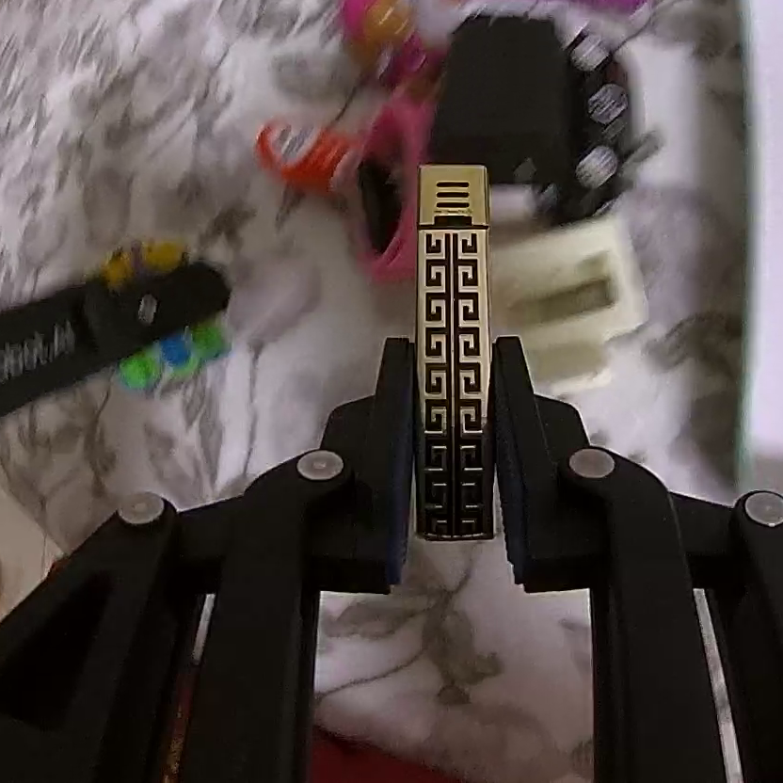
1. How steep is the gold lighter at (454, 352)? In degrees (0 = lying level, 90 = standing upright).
2 degrees
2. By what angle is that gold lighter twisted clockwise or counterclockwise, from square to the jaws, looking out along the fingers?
CCW by 1 degree
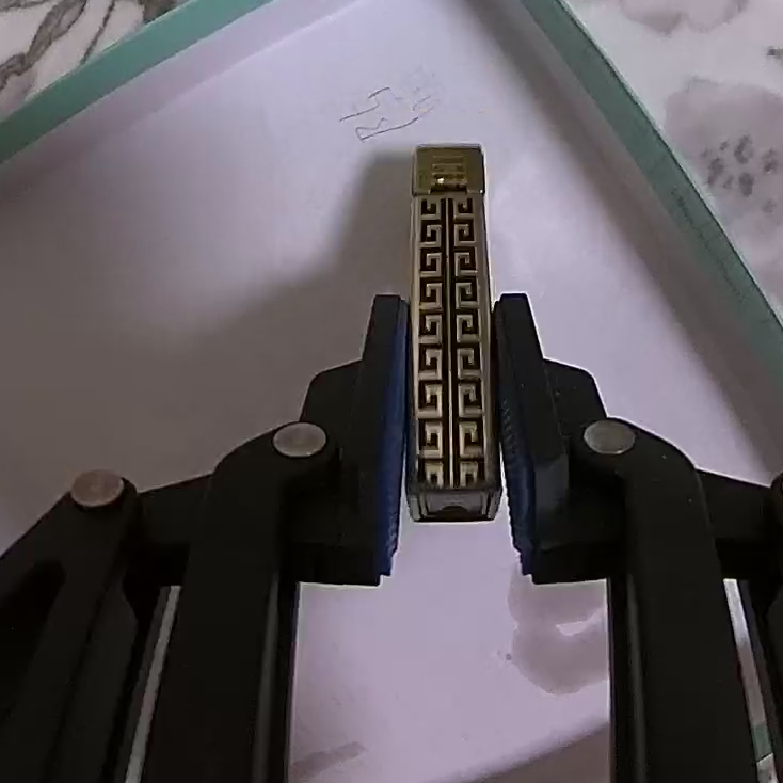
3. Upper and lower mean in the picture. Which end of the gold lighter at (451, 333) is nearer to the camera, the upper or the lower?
lower
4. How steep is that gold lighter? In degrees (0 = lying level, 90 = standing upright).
21 degrees
